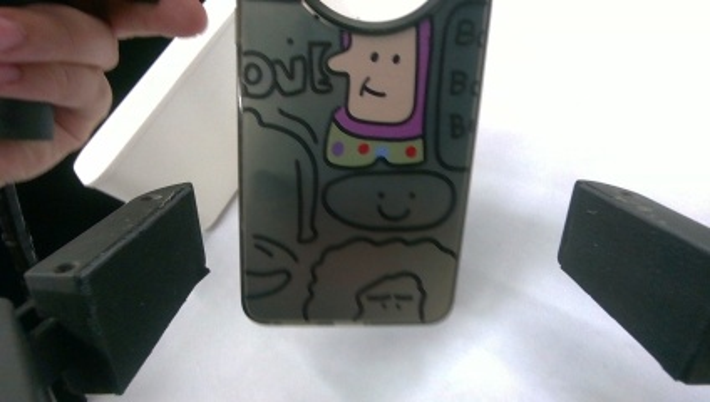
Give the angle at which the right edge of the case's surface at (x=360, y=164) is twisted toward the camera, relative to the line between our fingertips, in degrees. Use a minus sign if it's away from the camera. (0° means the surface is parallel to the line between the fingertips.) -5
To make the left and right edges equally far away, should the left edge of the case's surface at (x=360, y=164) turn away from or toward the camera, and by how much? Turn it 6° away from the camera
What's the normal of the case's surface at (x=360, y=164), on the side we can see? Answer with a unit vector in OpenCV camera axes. (0.09, 0.23, -0.97)
